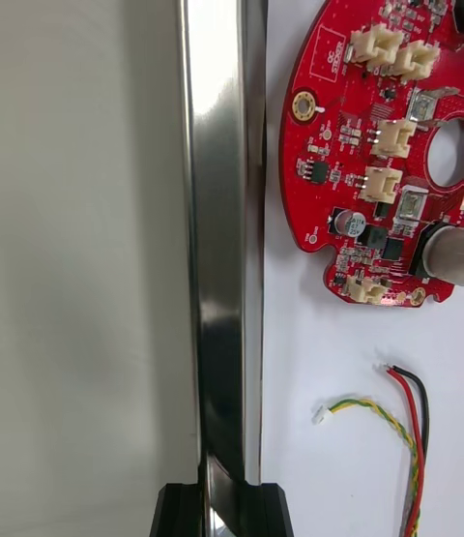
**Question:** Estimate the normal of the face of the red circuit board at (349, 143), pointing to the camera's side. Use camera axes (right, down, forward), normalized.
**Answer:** (0.31, 0.23, -0.92)

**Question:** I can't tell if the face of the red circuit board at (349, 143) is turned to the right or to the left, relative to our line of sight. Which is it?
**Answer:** right

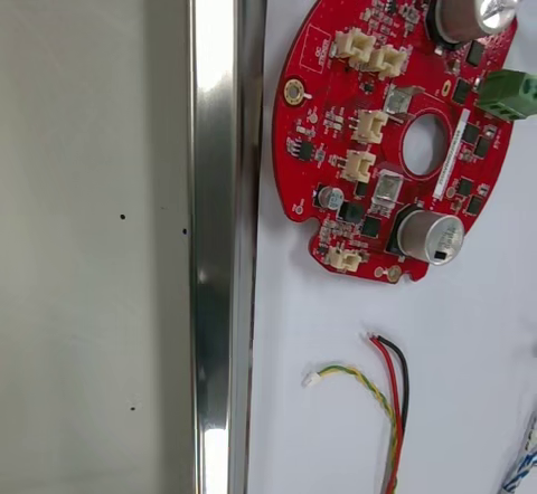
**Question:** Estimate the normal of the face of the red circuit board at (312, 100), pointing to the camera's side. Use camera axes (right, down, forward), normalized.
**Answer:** (0.35, 0.22, -0.91)

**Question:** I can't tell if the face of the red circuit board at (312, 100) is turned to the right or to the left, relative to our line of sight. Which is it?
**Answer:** right

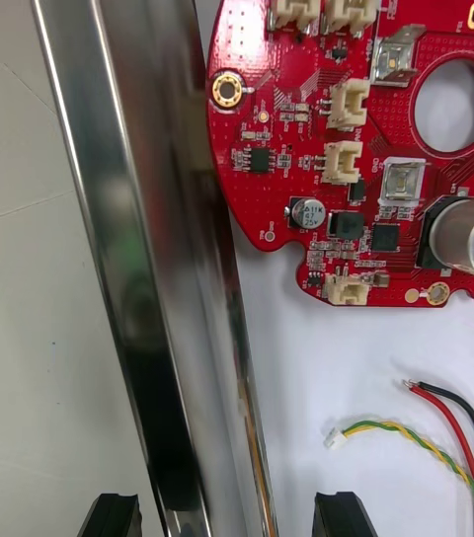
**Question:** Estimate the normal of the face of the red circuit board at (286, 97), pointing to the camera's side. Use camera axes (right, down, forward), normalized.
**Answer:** (0.11, 0.19, -0.98)

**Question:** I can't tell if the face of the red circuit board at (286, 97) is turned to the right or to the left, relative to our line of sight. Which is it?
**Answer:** right

